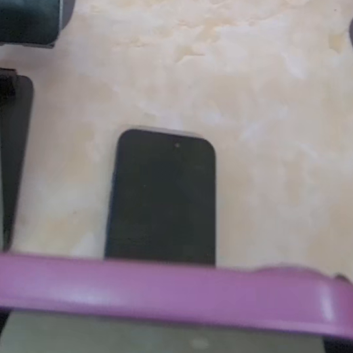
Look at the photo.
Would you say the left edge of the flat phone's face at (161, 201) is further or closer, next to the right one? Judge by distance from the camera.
closer
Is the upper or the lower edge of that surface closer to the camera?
the lower edge
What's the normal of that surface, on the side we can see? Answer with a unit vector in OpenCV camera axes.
x=0.20, y=-0.28, z=-0.94
